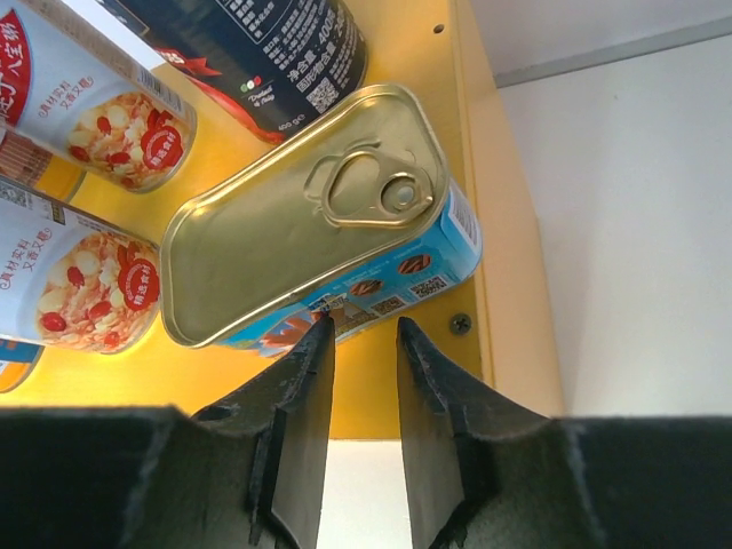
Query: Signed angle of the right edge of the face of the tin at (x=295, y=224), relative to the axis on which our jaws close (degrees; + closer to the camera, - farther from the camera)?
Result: 27
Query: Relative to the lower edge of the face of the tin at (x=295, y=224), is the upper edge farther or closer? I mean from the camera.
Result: Farther
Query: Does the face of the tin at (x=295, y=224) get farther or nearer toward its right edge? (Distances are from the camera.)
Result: Nearer
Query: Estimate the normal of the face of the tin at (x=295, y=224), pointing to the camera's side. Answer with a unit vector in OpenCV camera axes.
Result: (-0.45, -0.24, -0.86)
